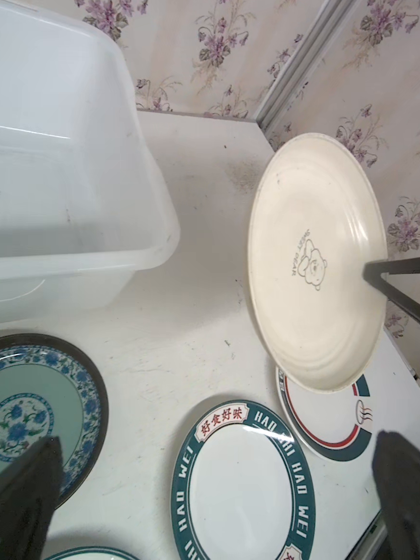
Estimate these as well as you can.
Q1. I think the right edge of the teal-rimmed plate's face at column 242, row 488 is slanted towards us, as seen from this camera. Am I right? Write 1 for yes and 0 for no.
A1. 0

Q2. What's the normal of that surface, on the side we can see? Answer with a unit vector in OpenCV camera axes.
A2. (0.45, -0.46, -0.77)

